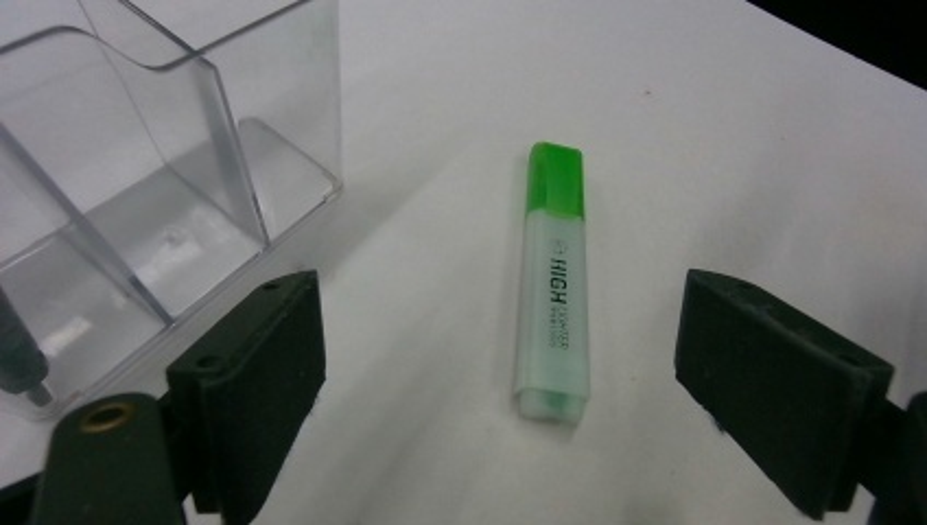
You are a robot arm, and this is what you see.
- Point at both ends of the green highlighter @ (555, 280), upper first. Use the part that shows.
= (555, 142) and (555, 421)
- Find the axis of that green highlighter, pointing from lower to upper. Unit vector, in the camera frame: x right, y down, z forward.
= (0.10, -0.84, 0.53)
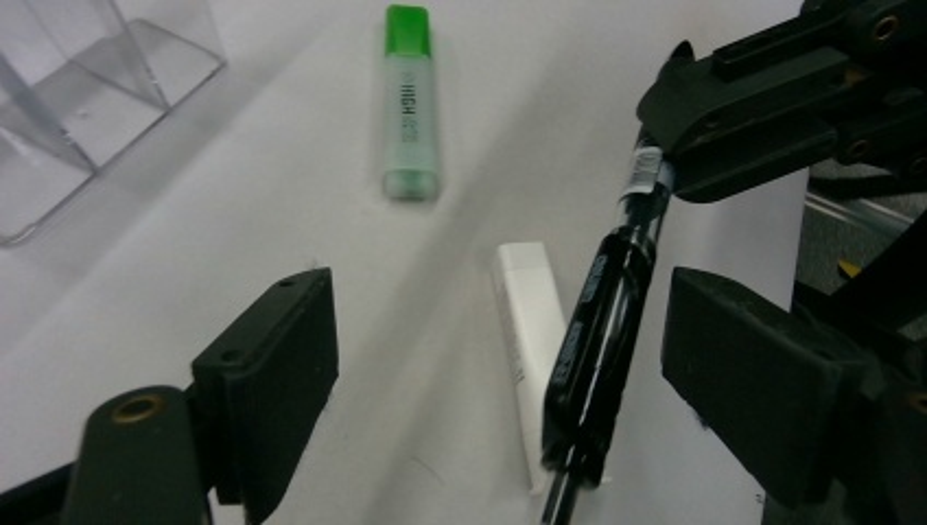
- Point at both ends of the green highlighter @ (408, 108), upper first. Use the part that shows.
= (406, 5) and (411, 200)
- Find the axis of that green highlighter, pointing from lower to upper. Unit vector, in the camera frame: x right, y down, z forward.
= (-0.07, -0.88, 0.47)
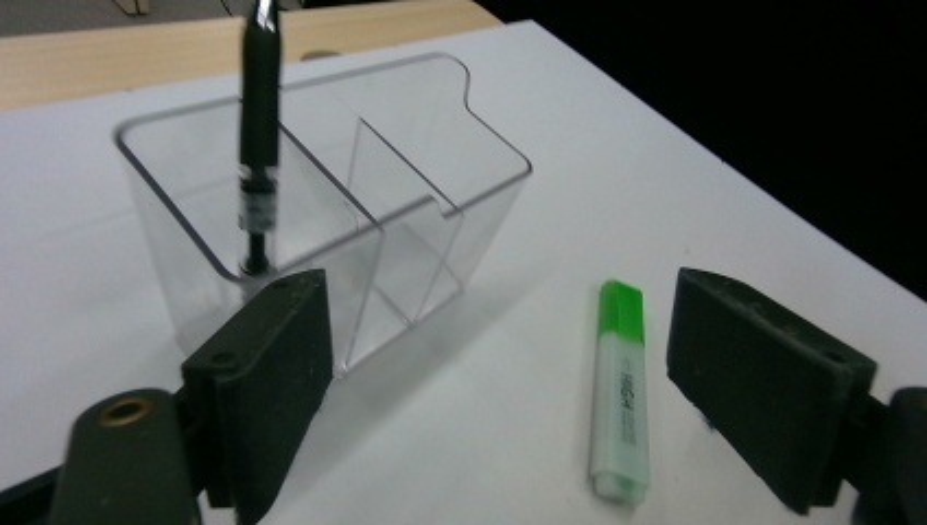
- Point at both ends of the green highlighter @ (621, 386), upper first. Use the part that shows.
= (622, 281) and (618, 502)
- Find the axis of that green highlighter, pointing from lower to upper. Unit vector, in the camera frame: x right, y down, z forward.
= (0.24, -0.69, 0.68)
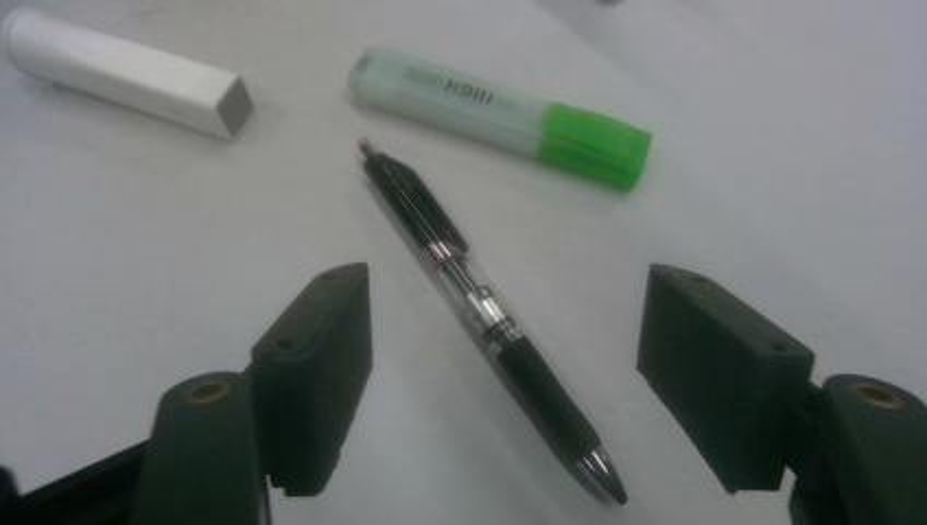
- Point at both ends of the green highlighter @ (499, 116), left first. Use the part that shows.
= (351, 69) and (645, 163)
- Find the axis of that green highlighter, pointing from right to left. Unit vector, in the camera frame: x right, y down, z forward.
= (-0.93, -0.34, 0.13)
